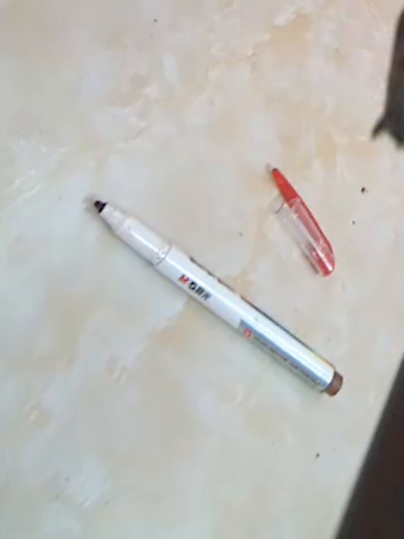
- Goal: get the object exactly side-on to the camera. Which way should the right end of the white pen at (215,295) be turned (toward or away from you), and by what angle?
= Turn it 25 deg toward me.
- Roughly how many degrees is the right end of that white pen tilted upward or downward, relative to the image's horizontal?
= 37 deg down.
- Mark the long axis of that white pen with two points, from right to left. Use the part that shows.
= (340,388) and (90,201)
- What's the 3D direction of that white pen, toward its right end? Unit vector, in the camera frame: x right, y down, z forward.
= (0.75, 0.55, 0.38)
